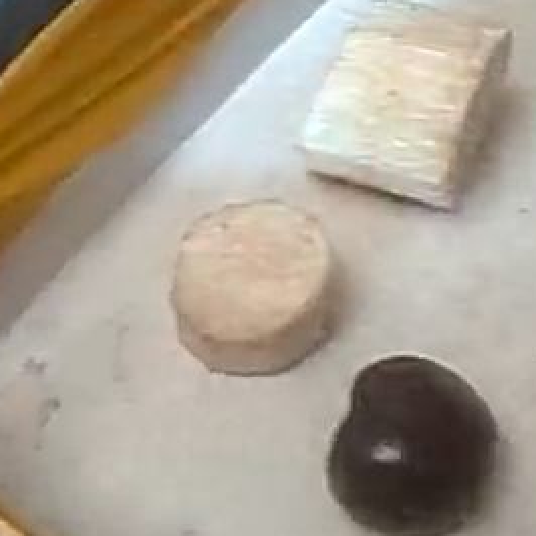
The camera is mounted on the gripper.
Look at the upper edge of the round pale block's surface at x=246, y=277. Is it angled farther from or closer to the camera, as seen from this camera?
farther from the camera
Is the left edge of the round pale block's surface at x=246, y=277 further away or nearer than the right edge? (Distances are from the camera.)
further away
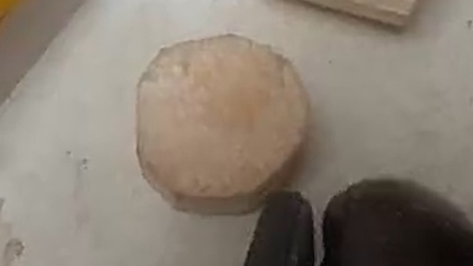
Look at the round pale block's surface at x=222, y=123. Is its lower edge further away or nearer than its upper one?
nearer
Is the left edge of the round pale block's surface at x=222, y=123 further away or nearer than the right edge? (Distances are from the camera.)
further away
